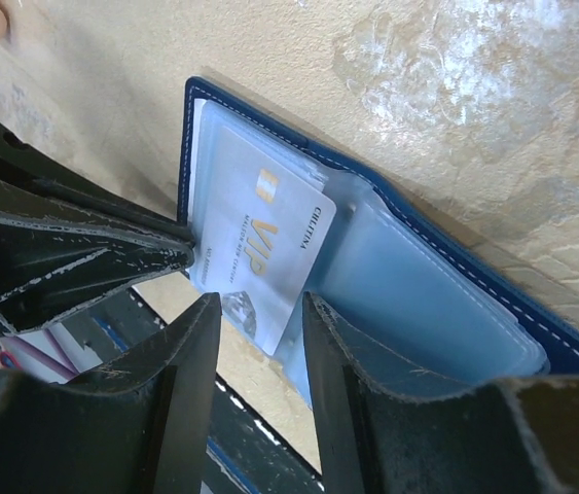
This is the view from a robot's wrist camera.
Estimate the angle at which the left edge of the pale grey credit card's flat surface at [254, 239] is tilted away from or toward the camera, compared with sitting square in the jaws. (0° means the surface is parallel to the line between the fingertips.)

42 degrees away

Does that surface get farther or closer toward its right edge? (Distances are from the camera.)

Closer

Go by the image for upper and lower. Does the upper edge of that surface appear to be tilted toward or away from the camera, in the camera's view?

Toward

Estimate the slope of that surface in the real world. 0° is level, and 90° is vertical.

2 degrees

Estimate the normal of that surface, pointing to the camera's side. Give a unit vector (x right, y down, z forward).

(-0.63, 0.36, -0.69)

